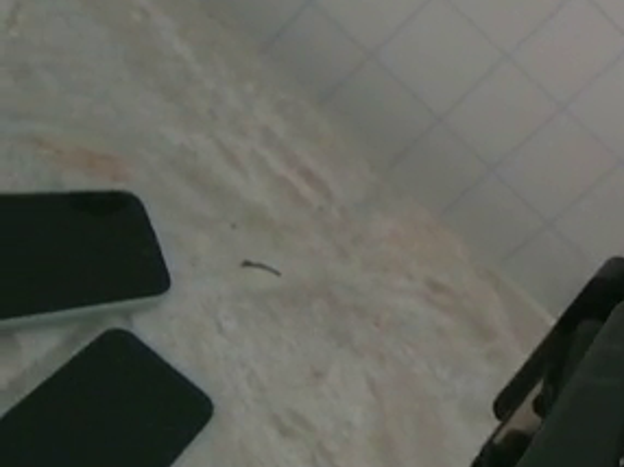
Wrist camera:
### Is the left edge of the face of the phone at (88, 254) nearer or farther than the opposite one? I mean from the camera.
nearer

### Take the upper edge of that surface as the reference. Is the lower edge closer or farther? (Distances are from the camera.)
closer

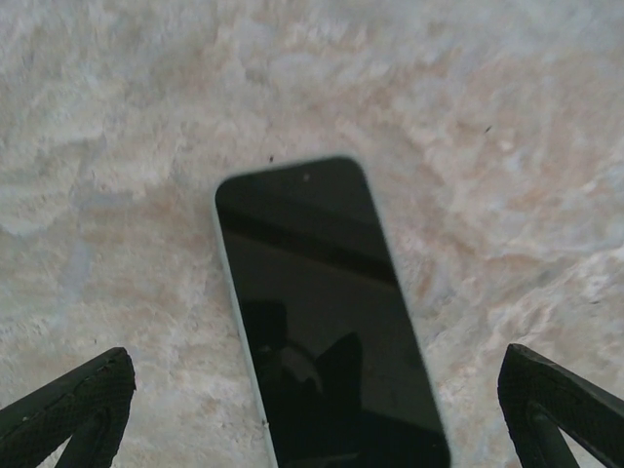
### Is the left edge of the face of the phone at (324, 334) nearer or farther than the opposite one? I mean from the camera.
nearer

